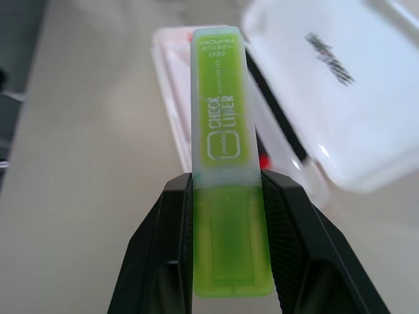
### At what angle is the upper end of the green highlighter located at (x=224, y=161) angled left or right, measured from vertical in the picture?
4 degrees left.

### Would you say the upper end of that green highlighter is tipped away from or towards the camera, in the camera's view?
Away from the camera.

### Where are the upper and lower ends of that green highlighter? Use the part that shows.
(x=214, y=27) and (x=233, y=297)

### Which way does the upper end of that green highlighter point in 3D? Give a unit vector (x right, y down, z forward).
(-0.05, -0.93, 0.36)

